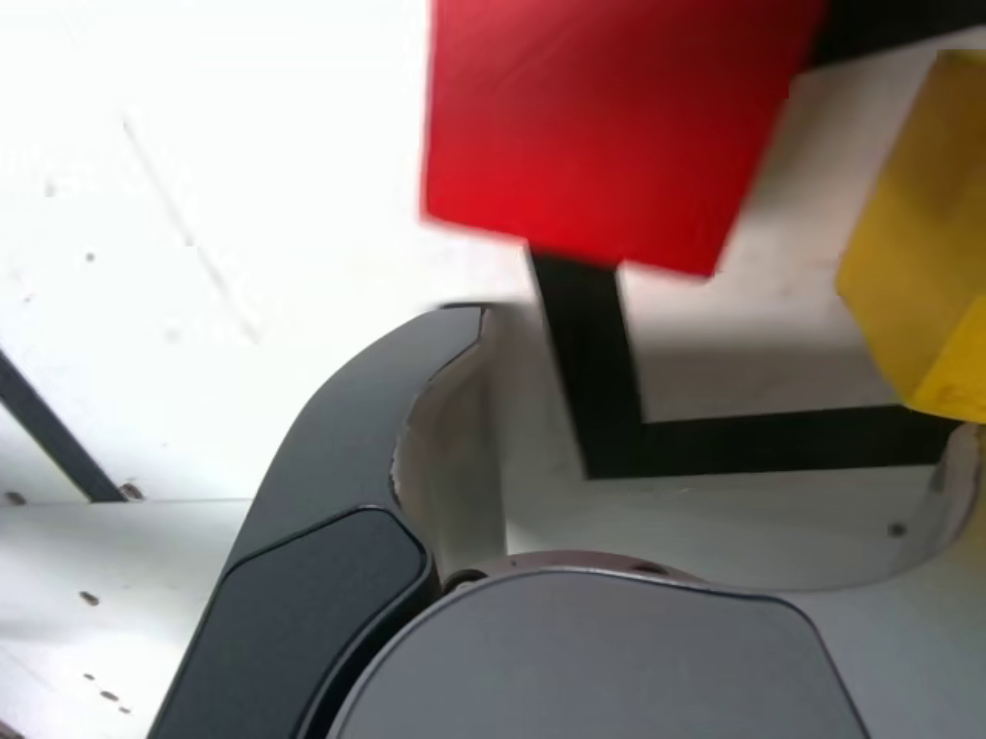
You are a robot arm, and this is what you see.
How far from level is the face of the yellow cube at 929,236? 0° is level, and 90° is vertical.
85°
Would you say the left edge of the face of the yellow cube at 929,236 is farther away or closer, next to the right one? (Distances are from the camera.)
farther away
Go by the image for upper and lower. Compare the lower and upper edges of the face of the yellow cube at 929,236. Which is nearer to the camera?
lower
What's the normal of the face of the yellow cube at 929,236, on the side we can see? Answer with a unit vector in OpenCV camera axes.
[-0.99, -0.16, 0.05]
